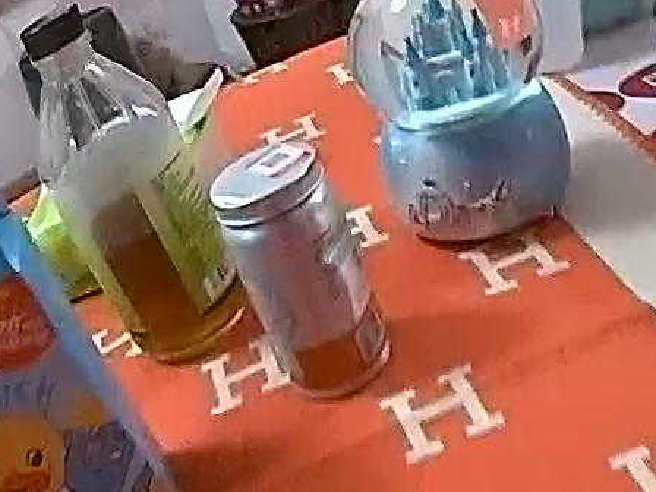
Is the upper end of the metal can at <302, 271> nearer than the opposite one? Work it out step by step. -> Ends: upper <254, 151>; lower <353, 390>
Axis, lower to upper (right, down, forward): (-0.34, -0.83, -0.44)
Result: yes
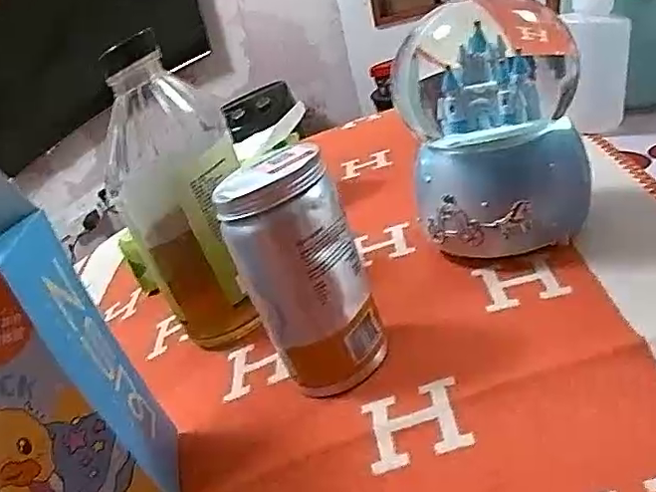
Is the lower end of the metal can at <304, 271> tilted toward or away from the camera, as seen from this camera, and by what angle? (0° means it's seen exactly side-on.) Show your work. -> Ends: lower <355, 387>; upper <260, 154>
Axis, upper to lower (right, down, forward): (0.36, 0.87, 0.35)
Result: 23° away
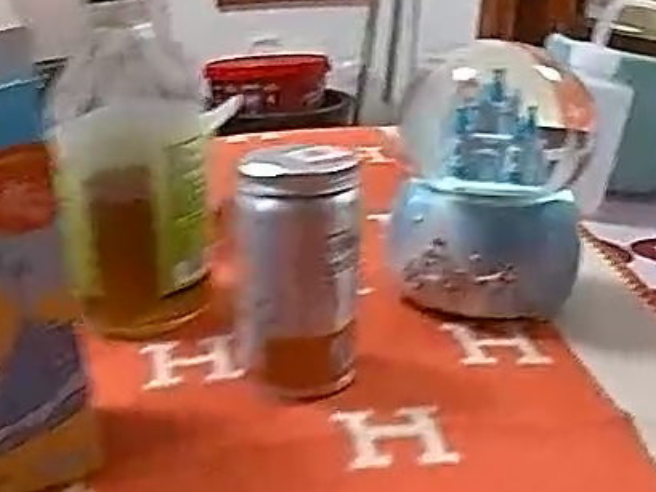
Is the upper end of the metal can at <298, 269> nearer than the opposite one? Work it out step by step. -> Ends: upper <301, 143>; lower <296, 398>
Axis, lower to upper (right, down, forward): (0.02, -0.95, -0.30)
Result: yes
